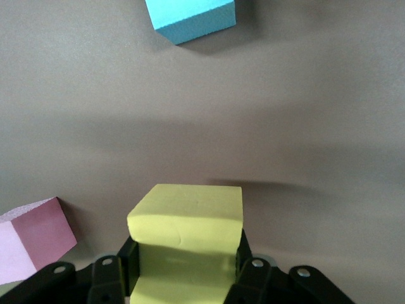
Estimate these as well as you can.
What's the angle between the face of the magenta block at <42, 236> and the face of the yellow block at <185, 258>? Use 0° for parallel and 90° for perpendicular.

86°

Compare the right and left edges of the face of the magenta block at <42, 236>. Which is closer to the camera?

left

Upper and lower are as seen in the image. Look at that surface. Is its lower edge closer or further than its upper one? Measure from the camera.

closer

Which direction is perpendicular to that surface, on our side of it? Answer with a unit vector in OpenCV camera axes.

x=0.94, y=-0.28, z=-0.21

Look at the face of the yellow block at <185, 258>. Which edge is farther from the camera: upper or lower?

lower

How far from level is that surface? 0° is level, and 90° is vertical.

4°

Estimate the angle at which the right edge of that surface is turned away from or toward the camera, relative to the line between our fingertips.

5° toward

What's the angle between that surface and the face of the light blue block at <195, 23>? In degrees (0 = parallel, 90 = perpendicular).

88°

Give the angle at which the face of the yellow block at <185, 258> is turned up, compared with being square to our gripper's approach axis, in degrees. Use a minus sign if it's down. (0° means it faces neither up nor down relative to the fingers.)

-5

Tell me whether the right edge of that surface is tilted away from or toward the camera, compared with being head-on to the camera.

toward

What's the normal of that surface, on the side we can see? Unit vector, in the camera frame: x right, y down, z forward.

x=-0.09, y=0.16, z=-0.98

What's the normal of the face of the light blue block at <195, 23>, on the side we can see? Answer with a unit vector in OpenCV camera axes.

x=0.27, y=0.95, z=0.17

